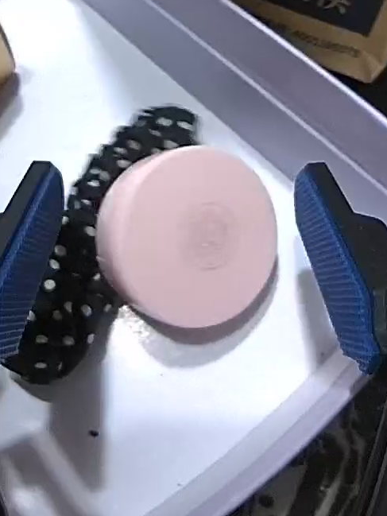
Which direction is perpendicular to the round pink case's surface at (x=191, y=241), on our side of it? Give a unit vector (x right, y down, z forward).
[0.42, 0.11, -0.90]
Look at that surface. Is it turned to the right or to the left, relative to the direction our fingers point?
To the right
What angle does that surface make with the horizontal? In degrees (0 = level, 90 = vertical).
32°
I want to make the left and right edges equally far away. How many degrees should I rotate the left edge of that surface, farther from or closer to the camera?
Turn it farther from the camera by 25°
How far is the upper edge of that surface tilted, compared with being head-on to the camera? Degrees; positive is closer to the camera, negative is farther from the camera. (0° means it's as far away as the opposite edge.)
5
